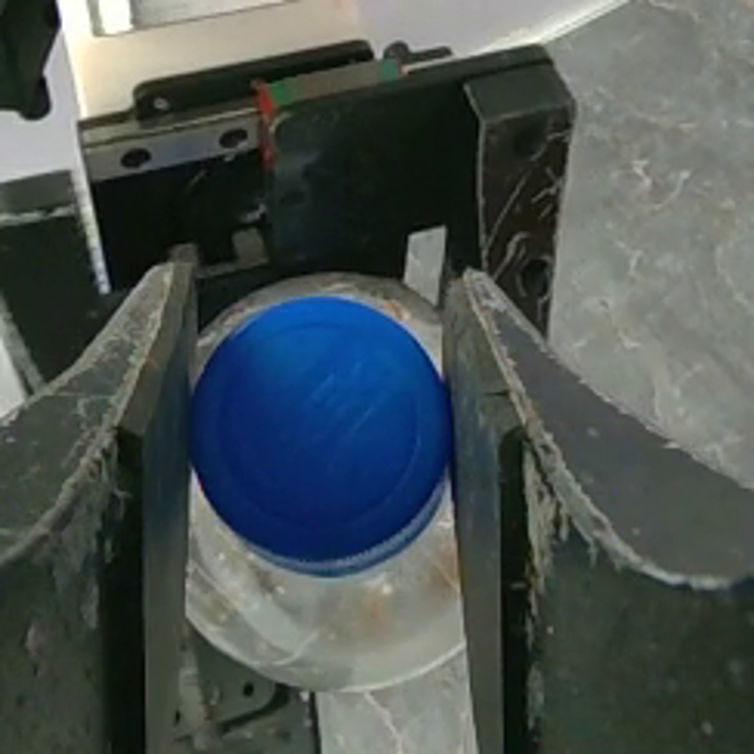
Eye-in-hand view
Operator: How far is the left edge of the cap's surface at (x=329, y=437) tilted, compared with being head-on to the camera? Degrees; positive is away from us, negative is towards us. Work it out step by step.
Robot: Normal (right, down, forward): [0.09, -0.05, -1.00]
Result: -3
